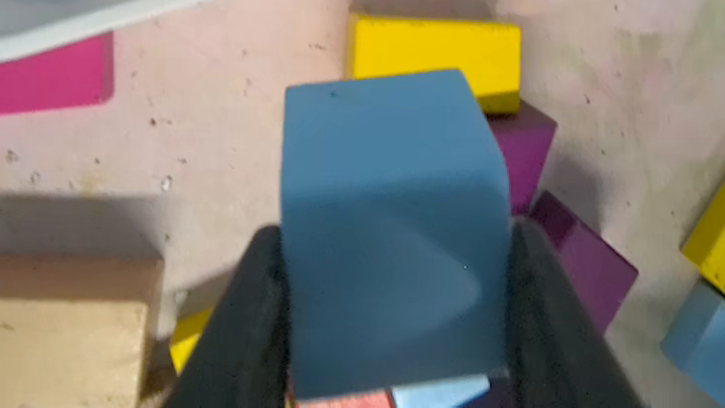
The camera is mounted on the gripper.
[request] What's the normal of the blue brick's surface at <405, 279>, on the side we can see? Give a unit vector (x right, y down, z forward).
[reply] (0.05, 0.48, -0.87)
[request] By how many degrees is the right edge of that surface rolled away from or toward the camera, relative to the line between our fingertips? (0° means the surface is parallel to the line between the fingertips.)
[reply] 6 degrees away
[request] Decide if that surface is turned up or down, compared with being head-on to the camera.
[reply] down
